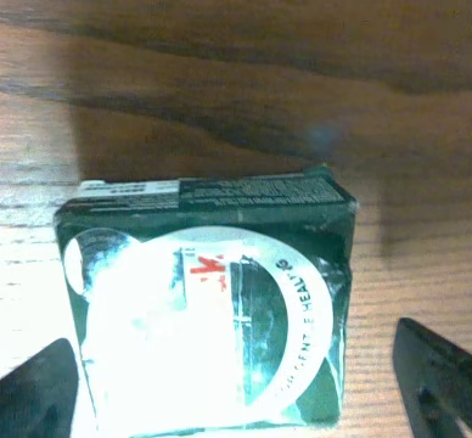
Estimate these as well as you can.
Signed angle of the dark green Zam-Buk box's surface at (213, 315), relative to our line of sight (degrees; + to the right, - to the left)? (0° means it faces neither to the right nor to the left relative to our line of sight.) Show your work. Normal (right, down, forward): [0.11, 0.35, -0.93]
Result: 4
